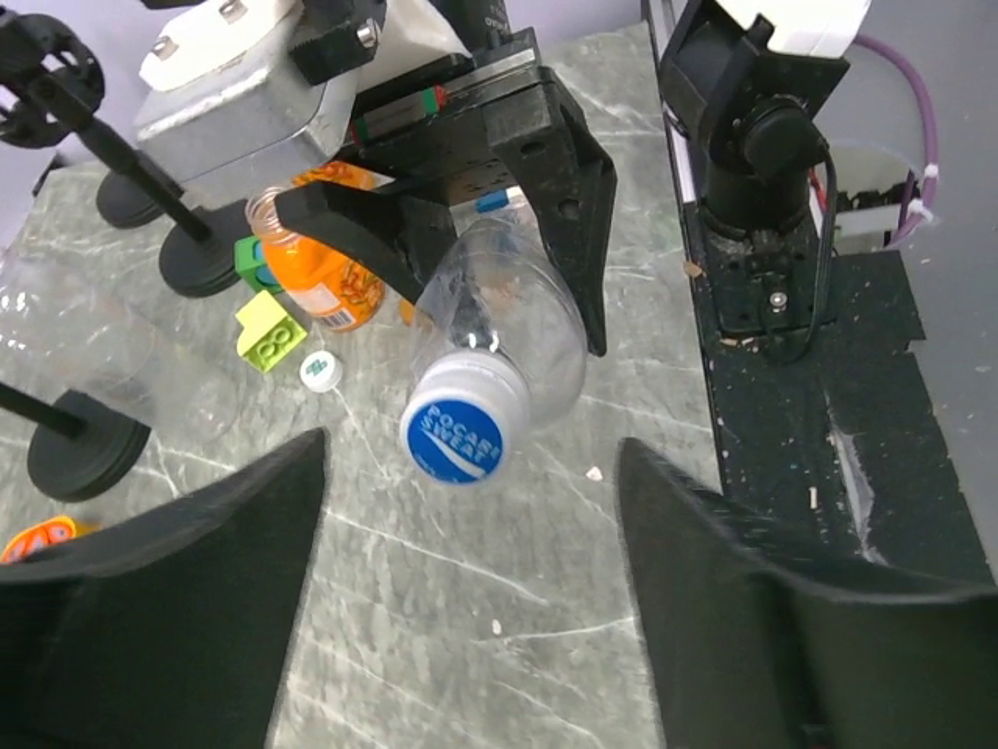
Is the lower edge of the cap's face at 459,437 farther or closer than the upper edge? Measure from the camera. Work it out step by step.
Normal (right, down, forward): x=-0.20, y=0.33, z=-0.92
Result: Farther
